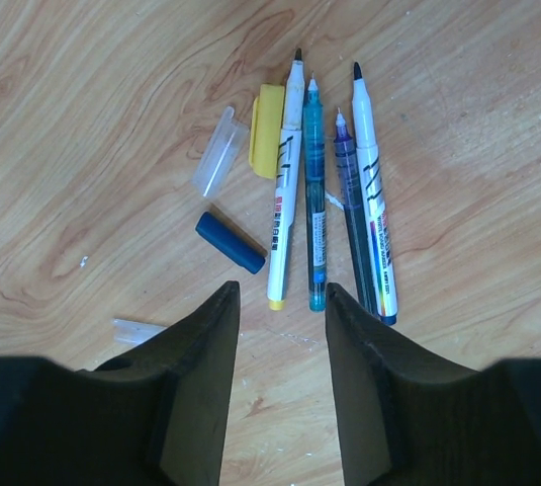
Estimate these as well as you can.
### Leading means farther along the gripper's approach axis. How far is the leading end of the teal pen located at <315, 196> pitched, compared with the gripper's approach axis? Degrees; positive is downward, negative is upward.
-64

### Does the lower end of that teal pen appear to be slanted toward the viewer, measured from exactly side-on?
no

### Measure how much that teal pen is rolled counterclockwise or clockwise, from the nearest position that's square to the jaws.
CCW by 4 degrees

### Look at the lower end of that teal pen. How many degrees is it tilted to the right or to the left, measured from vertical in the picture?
right by 2 degrees

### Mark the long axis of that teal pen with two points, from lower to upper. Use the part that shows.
<318, 311> and <312, 75>

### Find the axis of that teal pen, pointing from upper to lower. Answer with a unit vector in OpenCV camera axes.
[0.07, 0.91, 0.41]

